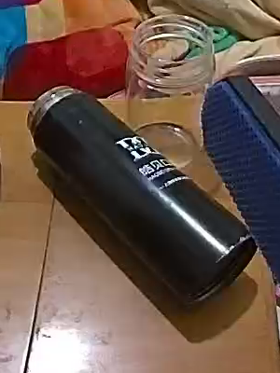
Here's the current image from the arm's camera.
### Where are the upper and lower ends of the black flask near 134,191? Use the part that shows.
40,95 and 228,283

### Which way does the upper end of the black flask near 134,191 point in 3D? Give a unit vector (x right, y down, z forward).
(-0.62, -0.62, 0.48)

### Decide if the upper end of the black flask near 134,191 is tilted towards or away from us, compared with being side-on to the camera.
Away from us.

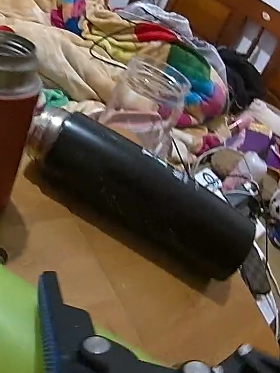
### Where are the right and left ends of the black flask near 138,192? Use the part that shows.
243,263 and 28,126

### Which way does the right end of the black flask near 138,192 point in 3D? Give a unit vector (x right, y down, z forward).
(0.85, 0.52, 0.07)

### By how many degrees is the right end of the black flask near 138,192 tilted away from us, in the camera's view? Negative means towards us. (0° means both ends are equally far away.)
5

